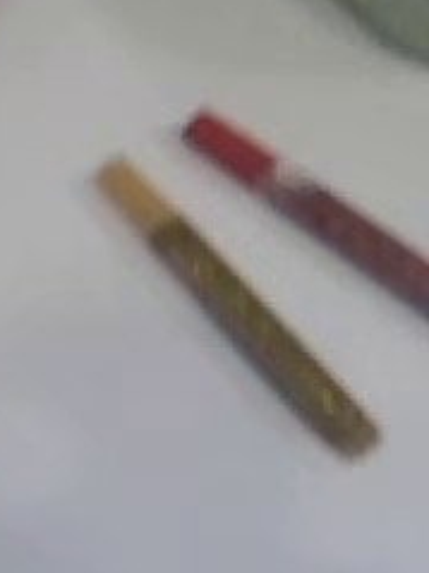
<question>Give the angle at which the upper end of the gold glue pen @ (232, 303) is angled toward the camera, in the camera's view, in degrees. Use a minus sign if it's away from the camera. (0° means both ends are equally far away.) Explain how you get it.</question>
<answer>Ends: upper (107, 163); lower (366, 452)
Axis, lower to upper (right, down, forward): (-0.60, -0.73, 0.33)
Result: -18</answer>
